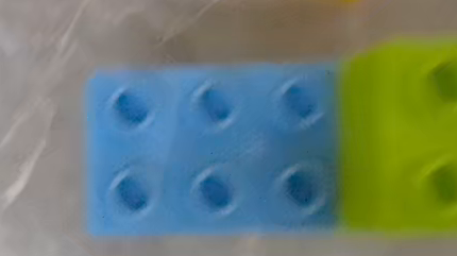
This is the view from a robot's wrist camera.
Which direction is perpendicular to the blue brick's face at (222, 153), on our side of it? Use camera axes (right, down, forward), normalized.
x=0.32, y=-0.07, z=-0.95
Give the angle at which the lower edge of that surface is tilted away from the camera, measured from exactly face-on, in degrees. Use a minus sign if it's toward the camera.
-3
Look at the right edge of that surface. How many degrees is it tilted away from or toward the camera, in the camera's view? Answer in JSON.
{"direction": "away", "degrees": 18}
